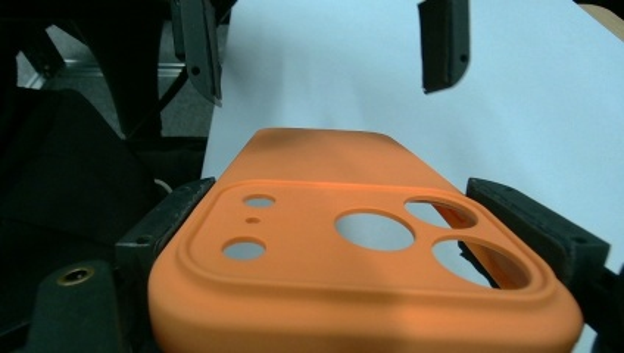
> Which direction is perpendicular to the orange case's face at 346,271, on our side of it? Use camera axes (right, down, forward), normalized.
x=0.04, y=-0.90, z=-0.43
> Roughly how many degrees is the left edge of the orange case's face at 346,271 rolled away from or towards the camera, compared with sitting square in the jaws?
2 degrees towards the camera.
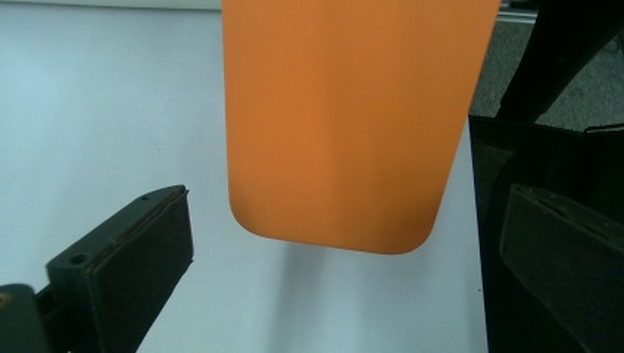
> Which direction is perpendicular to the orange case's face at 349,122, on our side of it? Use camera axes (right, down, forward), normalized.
x=-0.11, y=0.42, z=-0.90
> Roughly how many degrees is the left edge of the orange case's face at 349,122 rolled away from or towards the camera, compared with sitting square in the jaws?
6 degrees away from the camera.
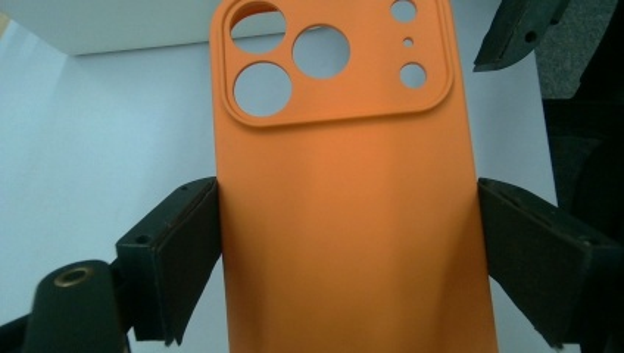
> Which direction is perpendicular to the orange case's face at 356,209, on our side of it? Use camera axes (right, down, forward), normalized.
x=-0.02, y=-0.09, z=-1.00
